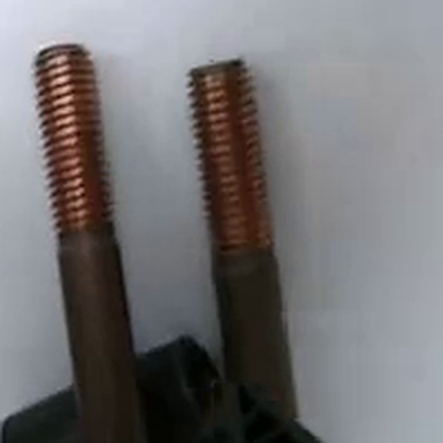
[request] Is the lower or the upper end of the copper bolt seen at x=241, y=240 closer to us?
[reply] upper
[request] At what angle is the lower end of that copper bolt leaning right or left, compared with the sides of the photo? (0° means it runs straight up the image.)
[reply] 8° right
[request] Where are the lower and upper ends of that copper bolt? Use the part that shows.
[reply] x=265, y=418 and x=217, y=62
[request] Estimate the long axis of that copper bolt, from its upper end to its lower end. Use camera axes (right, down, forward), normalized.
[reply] x=0.14, y=0.97, z=0.20
